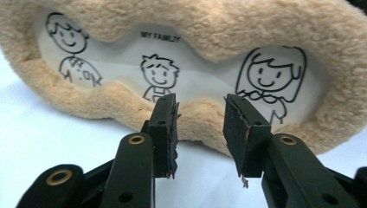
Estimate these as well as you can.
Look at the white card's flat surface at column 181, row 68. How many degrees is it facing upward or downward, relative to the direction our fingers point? 14 degrees down
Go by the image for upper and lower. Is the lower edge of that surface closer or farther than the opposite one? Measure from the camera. farther
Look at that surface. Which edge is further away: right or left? left
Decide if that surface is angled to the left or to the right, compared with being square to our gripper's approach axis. left
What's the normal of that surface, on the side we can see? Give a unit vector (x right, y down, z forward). (-0.26, 0.51, -0.82)
